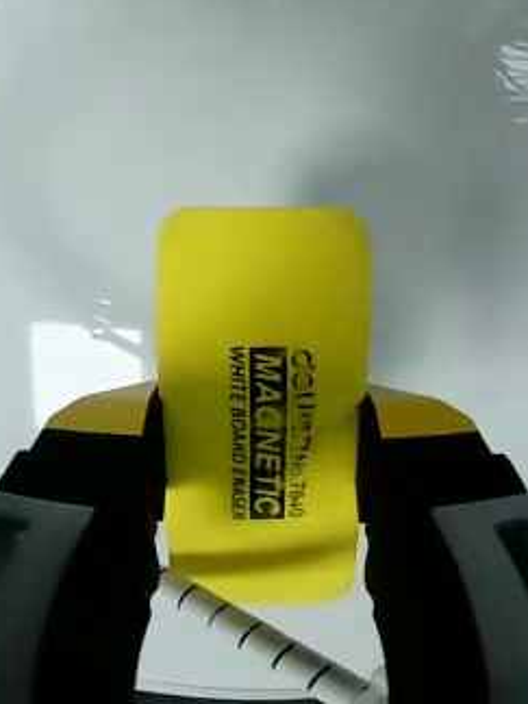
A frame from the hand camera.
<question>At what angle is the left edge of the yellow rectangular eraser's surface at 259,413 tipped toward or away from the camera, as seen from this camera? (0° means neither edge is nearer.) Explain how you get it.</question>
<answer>Normal (right, down, forward): (0.05, 0.17, -0.98)
Result: toward by 3 deg</answer>
